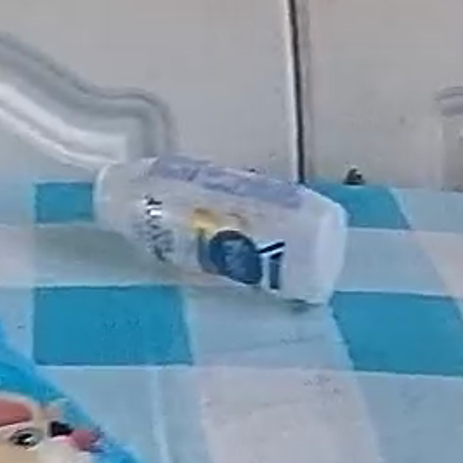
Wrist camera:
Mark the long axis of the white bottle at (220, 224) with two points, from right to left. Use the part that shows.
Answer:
(342, 264) and (95, 189)
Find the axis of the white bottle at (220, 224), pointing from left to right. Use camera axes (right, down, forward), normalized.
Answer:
x=0.92, y=0.24, z=-0.32
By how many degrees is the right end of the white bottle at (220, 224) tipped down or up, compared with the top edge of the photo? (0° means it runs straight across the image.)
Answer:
17 degrees down.
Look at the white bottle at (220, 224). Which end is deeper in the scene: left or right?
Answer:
Left.
